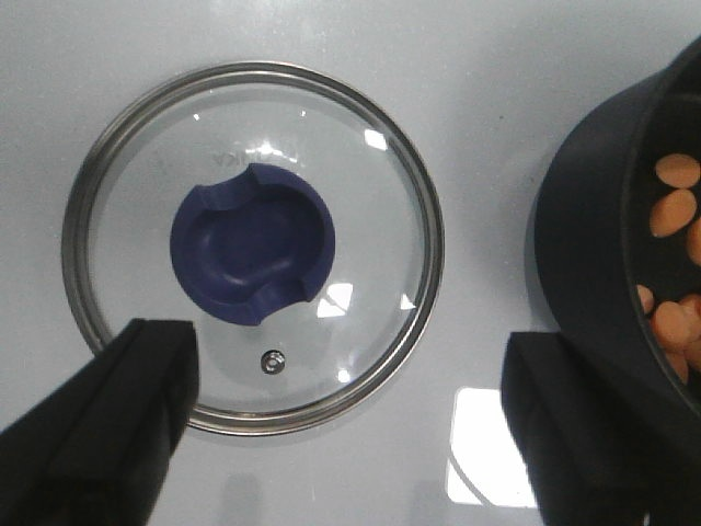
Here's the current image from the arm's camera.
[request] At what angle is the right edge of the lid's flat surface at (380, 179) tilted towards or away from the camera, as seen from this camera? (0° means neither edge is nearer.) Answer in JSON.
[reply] {"direction": "away", "degrees": 9}
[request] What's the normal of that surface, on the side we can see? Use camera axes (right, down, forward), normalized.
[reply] [0.10, 0.00, -1.00]
